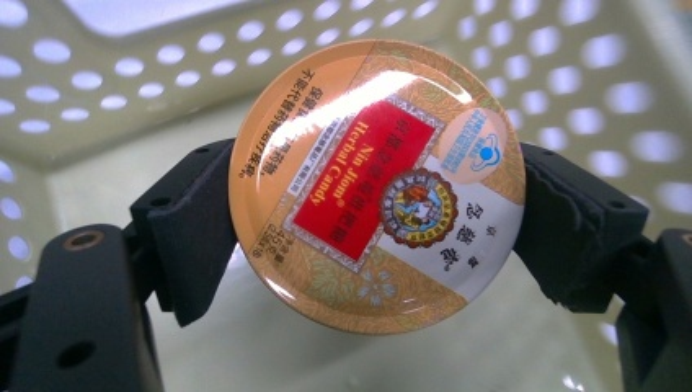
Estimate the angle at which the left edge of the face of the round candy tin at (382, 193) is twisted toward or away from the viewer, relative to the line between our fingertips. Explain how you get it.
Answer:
Normal (right, down, forward): (-0.02, -0.07, -1.00)
Line between the fingertips: (1.00, 0.00, 0.00)
Result: 1 degree away from the viewer
